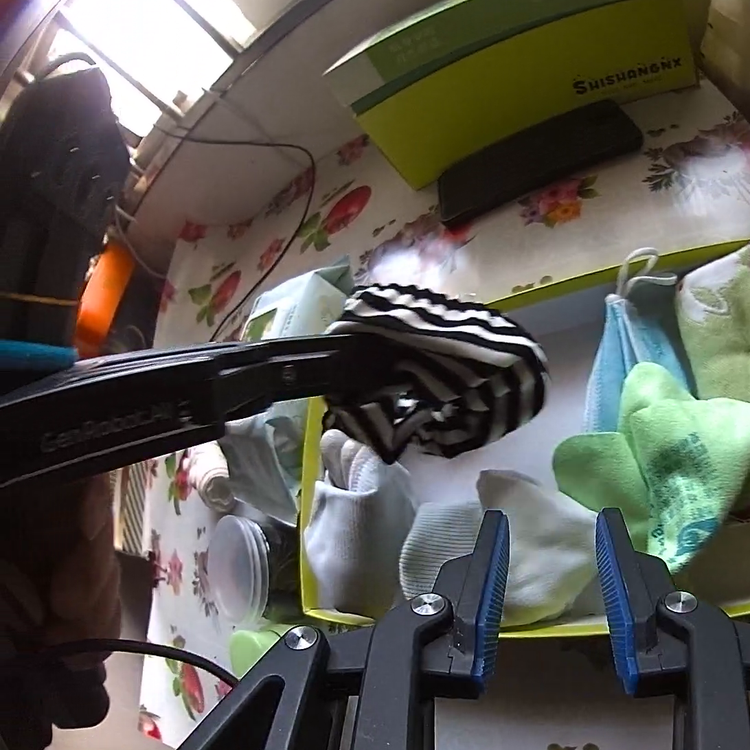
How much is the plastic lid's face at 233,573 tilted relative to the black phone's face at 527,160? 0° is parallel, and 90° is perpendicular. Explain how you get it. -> Normal (right, down, forward): x=-0.68, y=-0.32, z=-0.66
Other normal: x=-0.67, y=-0.36, z=-0.65
Result: 3°
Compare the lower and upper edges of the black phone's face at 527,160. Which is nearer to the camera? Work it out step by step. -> Normal (right, down, forward): x=-0.67, y=-0.36, z=-0.65
Result: Lower
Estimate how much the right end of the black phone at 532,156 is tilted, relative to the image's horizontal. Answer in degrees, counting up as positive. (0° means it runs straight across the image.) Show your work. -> Ends: right 634,116; left 433,207
Result: 24
